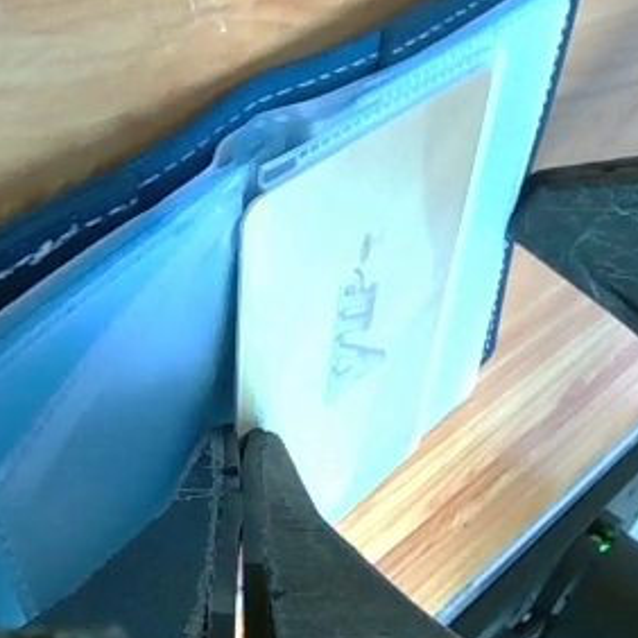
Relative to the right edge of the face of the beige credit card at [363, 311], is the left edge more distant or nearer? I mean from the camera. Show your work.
Normal (right, down, forward): (0.77, 0.43, -0.48)
Result: Nearer
